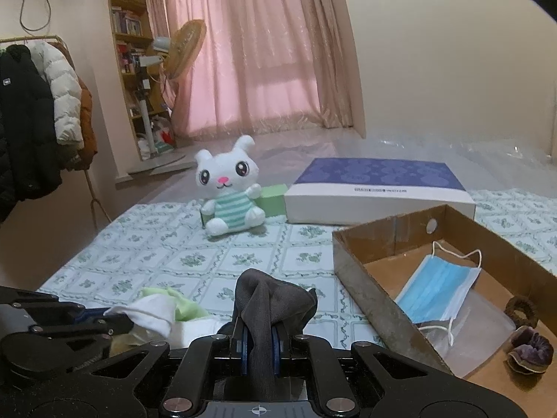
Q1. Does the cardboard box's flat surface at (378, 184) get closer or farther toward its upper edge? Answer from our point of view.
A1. Farther.

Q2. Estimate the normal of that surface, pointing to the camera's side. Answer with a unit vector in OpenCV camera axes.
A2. (-0.15, -0.91, -0.40)

